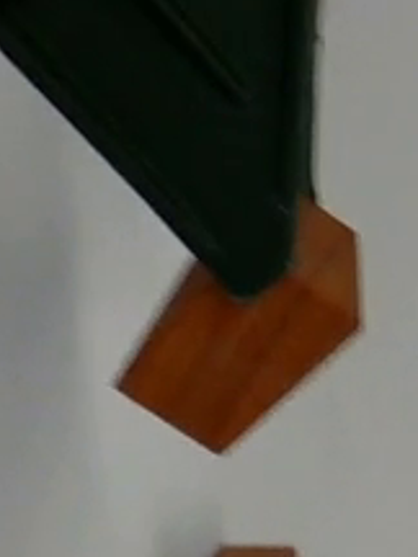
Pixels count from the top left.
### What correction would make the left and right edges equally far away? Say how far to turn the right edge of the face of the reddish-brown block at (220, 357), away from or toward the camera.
0 degrees

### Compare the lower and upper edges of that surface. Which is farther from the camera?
lower

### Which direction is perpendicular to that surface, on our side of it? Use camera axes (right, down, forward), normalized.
(0.00, 0.39, -0.92)

